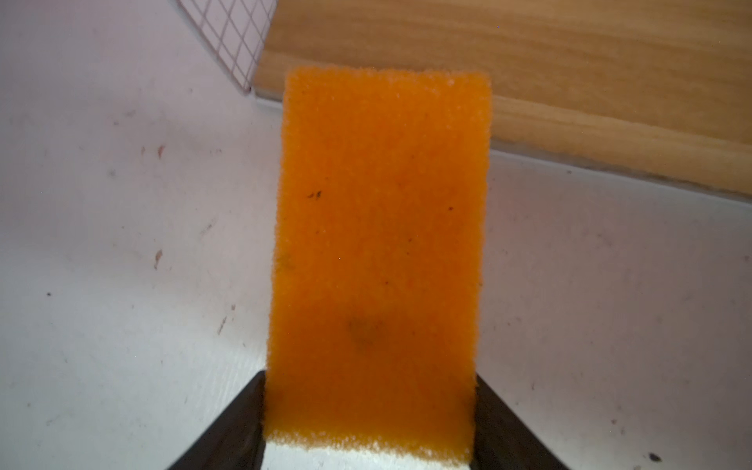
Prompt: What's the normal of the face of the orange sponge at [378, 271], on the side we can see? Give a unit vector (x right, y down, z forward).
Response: x=0.00, y=-0.02, z=-1.00

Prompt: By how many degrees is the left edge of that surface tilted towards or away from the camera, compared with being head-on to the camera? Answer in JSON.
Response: {"direction": "towards", "degrees": 1}

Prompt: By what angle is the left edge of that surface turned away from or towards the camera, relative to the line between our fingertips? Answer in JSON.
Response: {"direction": "away", "degrees": 4}

